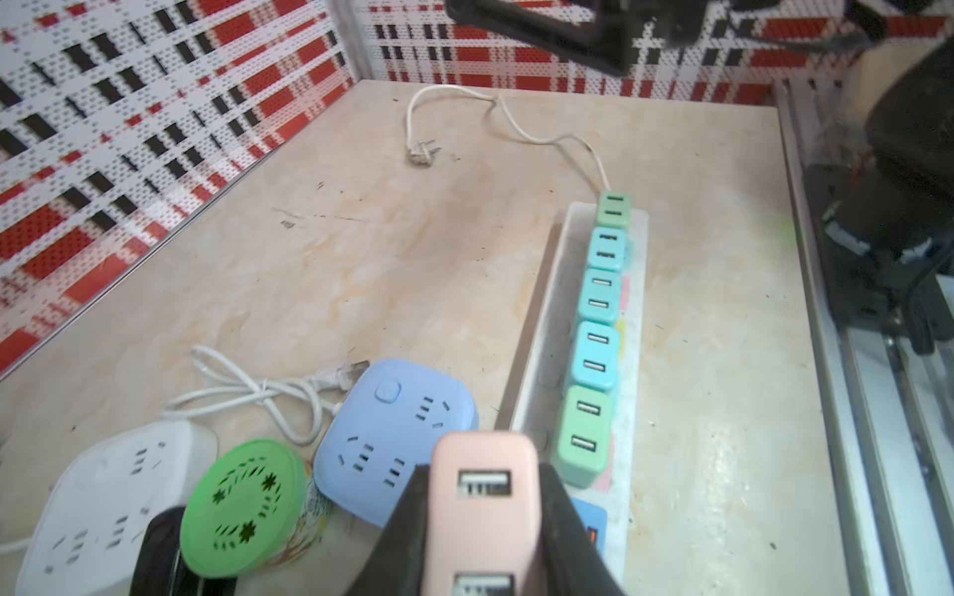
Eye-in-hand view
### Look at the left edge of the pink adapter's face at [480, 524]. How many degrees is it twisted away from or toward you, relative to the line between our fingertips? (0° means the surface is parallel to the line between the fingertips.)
3 degrees away from me

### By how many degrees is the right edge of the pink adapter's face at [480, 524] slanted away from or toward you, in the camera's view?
3 degrees toward me

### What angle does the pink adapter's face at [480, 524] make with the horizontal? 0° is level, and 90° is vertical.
4 degrees

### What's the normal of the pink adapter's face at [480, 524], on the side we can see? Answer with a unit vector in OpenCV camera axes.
[-0.07, -0.59, -0.81]

